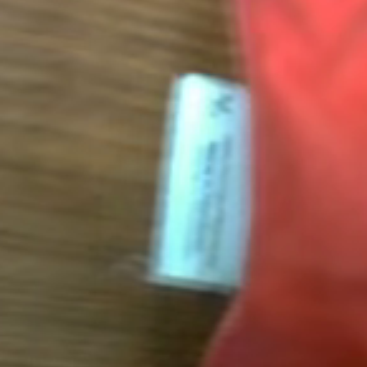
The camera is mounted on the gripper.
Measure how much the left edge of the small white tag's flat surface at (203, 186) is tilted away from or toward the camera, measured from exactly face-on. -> 19 degrees toward.
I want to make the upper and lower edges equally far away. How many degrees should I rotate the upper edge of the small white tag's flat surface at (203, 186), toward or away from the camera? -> Turn it 3 degrees toward the camera.
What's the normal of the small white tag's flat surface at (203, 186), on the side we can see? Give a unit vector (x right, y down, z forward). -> x=0.29, y=-0.05, z=-0.95
